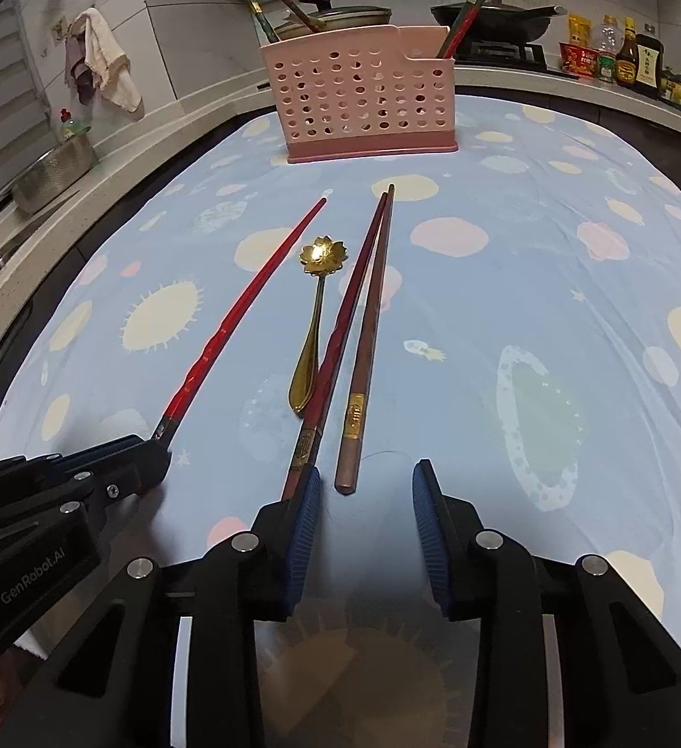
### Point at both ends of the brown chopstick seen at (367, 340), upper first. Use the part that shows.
(391, 186) and (343, 495)

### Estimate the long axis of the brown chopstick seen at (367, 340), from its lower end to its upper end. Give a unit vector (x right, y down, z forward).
x=0.16, y=-0.80, z=0.58

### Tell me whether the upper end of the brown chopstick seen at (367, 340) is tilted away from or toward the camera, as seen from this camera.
Away

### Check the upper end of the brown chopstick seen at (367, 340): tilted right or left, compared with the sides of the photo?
Right

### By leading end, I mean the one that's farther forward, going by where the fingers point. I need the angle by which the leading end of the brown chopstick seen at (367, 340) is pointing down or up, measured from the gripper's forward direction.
Up by 41 degrees

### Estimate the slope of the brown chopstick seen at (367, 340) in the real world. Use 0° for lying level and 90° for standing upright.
1 degree

